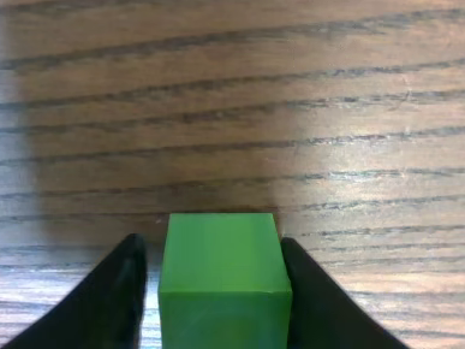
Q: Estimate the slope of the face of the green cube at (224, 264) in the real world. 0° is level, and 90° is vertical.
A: 86 degrees
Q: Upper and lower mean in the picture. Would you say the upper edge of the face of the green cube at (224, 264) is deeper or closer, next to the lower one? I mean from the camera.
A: Deeper
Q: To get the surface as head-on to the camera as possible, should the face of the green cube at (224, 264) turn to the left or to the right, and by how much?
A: Turn it to the left by 4 degrees
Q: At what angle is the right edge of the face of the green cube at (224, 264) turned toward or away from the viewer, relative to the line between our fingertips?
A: Away from the viewer by 1 degree
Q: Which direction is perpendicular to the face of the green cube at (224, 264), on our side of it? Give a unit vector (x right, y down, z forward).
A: [0.06, -0.85, -0.53]
